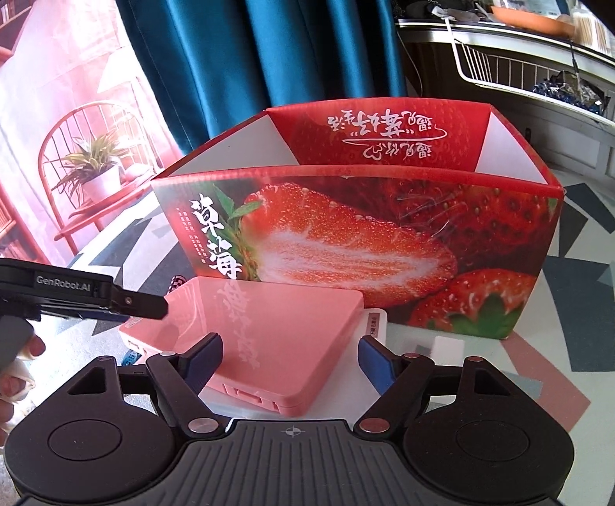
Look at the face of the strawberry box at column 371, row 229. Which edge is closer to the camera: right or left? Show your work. Normal (right, down, forward): [-0.34, 0.62, -0.71]
Result: the right edge
